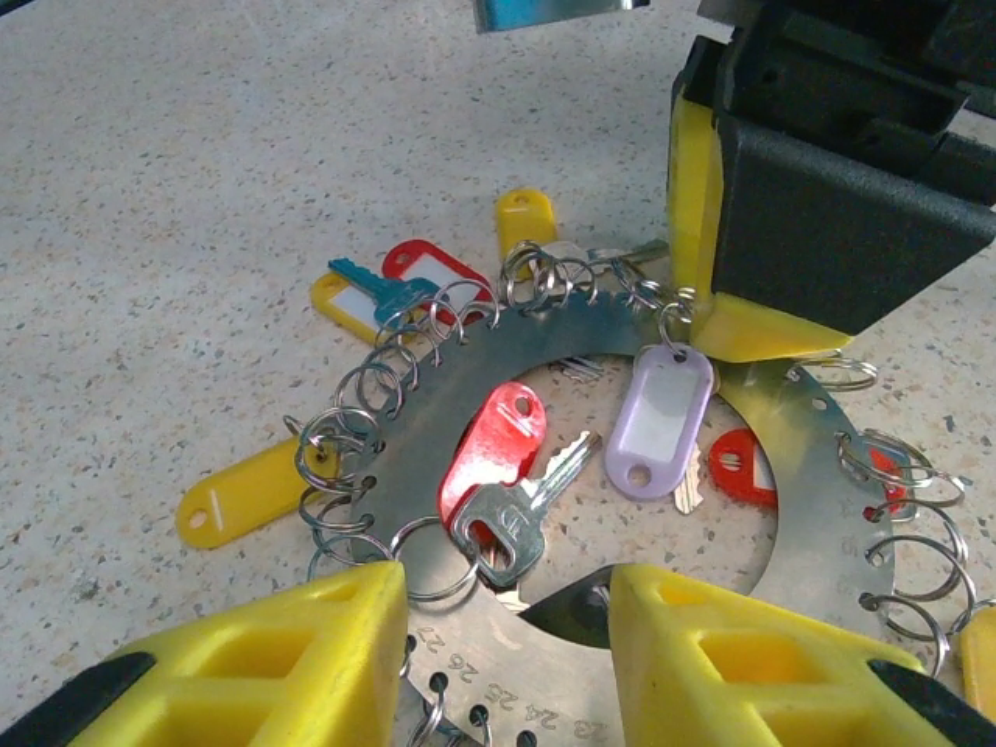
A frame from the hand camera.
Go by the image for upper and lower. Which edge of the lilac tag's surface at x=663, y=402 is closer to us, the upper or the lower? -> the lower edge
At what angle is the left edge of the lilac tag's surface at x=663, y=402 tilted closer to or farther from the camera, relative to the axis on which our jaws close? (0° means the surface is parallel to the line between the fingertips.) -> 11 degrees farther from the camera
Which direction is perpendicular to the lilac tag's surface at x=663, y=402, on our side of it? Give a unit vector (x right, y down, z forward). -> x=-0.20, y=-0.52, z=-0.83
